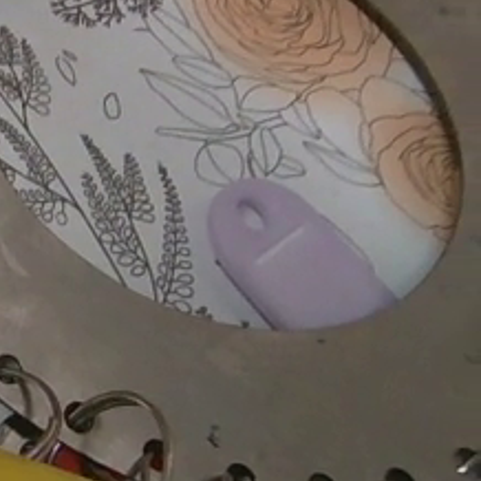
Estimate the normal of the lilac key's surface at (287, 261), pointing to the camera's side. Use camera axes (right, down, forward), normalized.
x=0.46, y=-0.39, z=-0.80

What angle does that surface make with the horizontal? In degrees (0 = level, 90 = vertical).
1 degree

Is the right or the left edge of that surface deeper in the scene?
Right

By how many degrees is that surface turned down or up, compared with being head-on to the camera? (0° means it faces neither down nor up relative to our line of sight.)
25 degrees up

